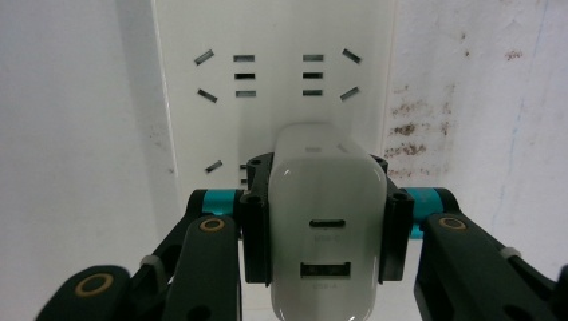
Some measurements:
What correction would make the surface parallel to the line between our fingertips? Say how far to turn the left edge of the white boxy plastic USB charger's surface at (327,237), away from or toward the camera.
Turn it away from the camera by 1 deg

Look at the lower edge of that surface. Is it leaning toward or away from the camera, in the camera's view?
Away from the camera

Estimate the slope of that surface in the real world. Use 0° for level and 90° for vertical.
4 deg

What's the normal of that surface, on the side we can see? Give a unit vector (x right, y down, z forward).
(0.03, 0.25, -0.97)

